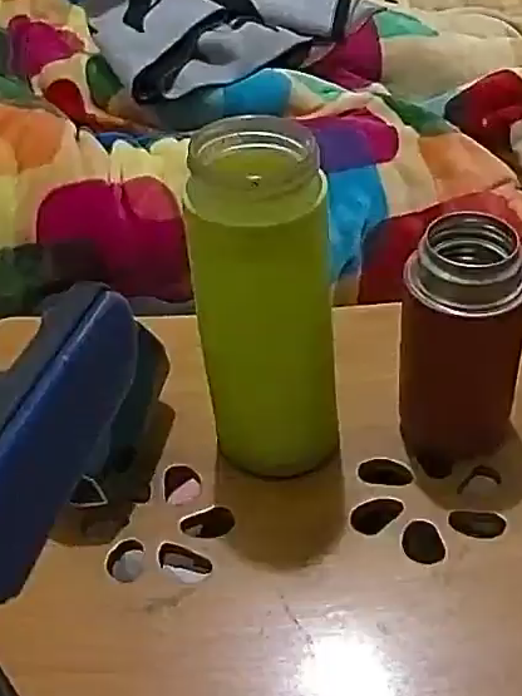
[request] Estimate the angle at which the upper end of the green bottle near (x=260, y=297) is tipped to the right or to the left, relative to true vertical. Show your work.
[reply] Ends: upper (x=243, y=116); lower (x=286, y=477)
Axis, lower to upper (right, down, forward): [-0.09, -0.75, -0.65]
Up: [-0.06, -0.72, -0.69]
Result: 1° left.
